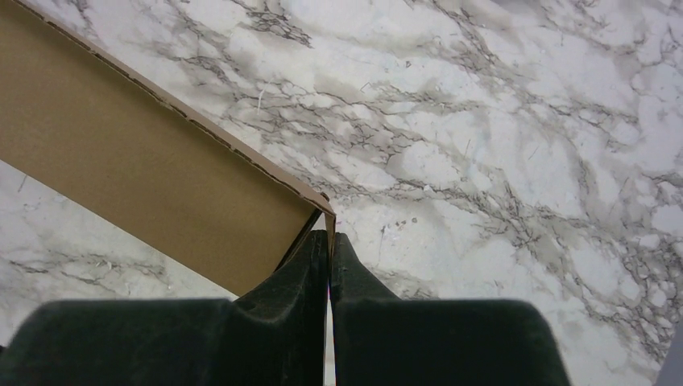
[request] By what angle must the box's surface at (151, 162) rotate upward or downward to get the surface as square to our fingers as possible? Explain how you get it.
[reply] Normal (right, down, forward): (0.11, 0.09, -0.99)
Fingers: (0.00, -0.76, 0.65)
Result: Turn it down by 44°.
